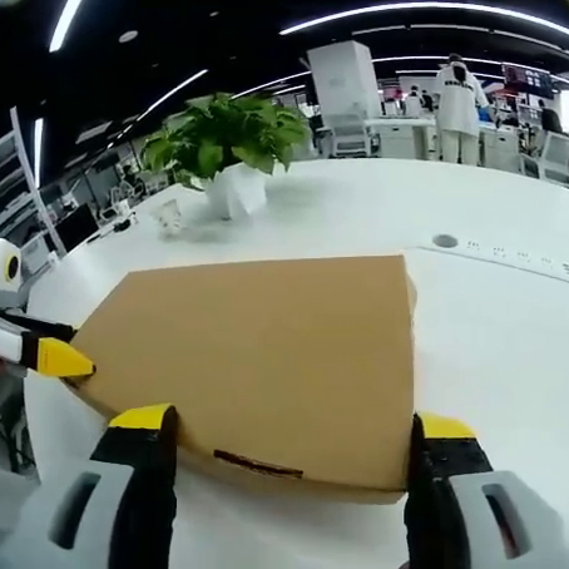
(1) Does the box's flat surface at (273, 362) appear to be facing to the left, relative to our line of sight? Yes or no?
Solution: yes
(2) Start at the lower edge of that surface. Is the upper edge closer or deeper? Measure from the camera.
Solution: deeper
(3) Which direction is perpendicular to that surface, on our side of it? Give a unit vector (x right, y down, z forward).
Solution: (-0.25, -0.77, -0.59)
